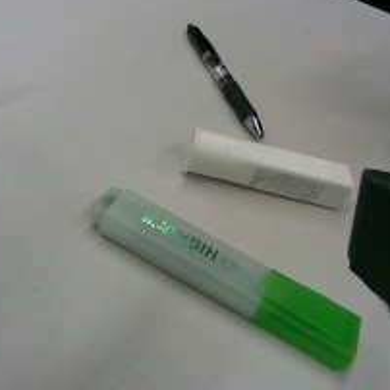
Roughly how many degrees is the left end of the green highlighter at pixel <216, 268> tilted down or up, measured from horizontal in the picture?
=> Up by 29 degrees.
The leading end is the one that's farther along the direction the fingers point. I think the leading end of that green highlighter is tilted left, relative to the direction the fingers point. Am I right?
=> Yep.
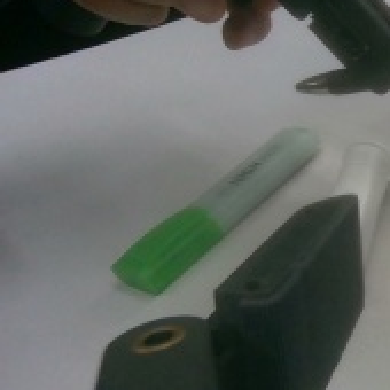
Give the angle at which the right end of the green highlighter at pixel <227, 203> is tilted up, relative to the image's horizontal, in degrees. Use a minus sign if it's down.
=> 40
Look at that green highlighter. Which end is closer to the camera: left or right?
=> The left end.
